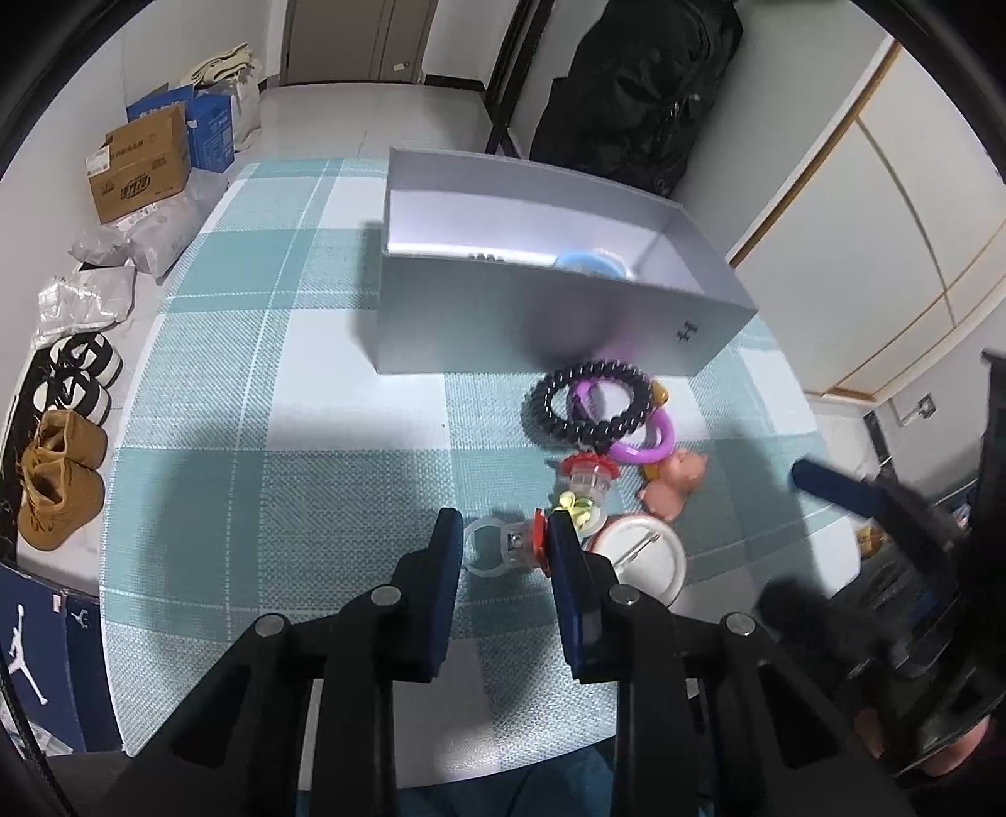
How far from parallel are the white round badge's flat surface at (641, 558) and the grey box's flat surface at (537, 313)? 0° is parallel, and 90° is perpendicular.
88 deg

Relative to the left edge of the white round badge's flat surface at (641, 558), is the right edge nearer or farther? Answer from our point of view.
farther

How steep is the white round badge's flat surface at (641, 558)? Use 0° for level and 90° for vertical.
9 deg

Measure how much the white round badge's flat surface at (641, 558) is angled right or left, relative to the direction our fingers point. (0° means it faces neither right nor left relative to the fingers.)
8 deg right

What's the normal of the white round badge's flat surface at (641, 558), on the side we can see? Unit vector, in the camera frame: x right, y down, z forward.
x=0.13, y=-0.47, z=-0.87

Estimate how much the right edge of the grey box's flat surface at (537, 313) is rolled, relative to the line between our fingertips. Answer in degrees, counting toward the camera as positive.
-11

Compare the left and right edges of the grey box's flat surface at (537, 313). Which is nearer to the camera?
left

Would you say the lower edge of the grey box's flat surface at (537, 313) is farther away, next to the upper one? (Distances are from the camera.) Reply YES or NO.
YES

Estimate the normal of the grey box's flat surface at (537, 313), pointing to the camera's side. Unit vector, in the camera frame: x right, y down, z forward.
x=0.19, y=0.86, z=-0.48

